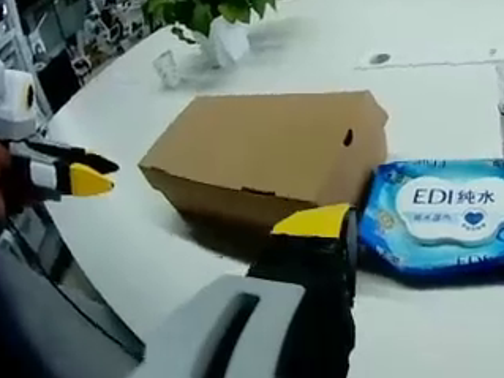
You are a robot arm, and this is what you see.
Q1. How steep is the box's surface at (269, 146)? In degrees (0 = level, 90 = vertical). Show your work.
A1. Normal (right, down, forward): x=-0.47, y=-0.64, z=-0.60
Up: x=-0.46, y=-0.66, z=-0.59
Result: 1°

